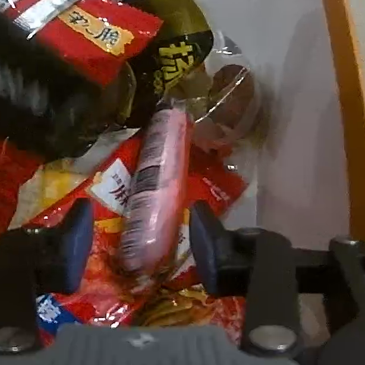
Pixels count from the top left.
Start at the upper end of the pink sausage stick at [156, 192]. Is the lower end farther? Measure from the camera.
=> nope
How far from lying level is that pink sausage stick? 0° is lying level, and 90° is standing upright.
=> 10 deg
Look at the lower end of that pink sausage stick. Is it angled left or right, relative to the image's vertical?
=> left
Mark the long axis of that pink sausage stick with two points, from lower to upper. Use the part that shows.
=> [141, 278] and [171, 106]
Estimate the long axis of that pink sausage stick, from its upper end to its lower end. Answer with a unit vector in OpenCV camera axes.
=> x=-0.11, y=0.85, z=-0.51
